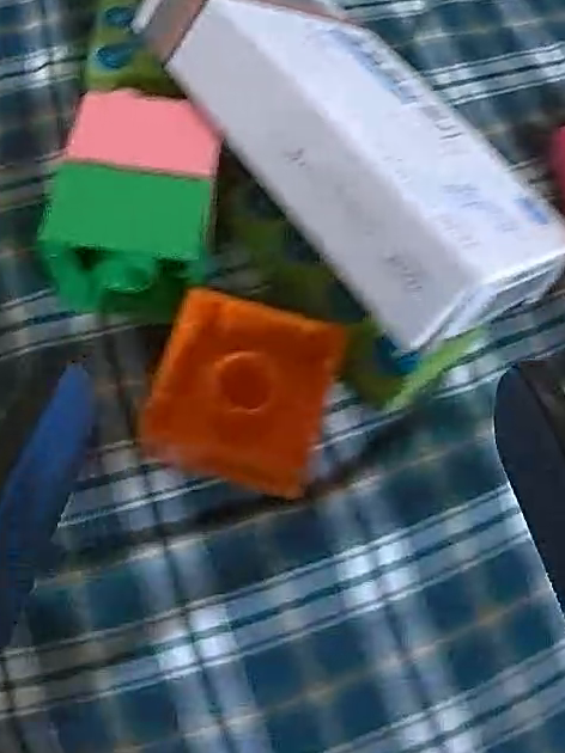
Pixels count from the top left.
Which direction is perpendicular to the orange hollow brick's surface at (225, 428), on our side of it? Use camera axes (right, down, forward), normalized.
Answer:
x=0.13, y=-0.31, z=-0.94
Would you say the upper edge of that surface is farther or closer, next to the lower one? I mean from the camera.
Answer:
farther
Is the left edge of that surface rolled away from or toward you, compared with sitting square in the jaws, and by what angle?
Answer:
7 degrees toward
